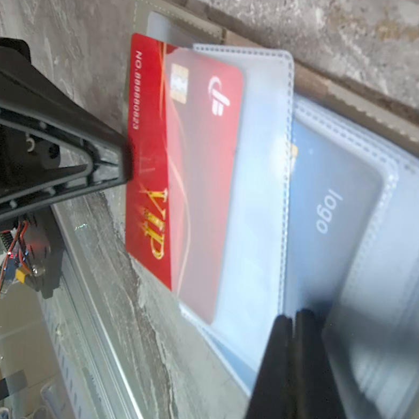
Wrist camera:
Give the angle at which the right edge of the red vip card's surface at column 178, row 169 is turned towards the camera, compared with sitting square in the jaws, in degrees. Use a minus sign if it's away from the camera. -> 40
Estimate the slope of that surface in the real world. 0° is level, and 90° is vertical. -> 4°
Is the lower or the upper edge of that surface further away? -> lower
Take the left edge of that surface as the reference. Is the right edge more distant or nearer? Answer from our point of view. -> nearer
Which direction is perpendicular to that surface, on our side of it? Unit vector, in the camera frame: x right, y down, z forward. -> x=-0.78, y=0.23, z=-0.58
